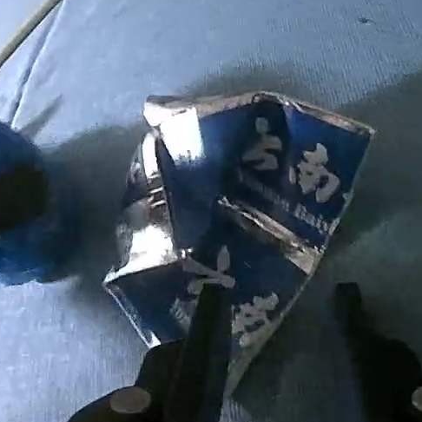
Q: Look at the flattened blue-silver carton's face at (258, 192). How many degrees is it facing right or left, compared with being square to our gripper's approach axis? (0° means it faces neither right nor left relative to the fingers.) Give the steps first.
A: Normal (right, down, forward): [-0.20, 0.30, -0.93]
Fingers: [0.11, -0.36, 0.93]
Result: 5 degrees left.
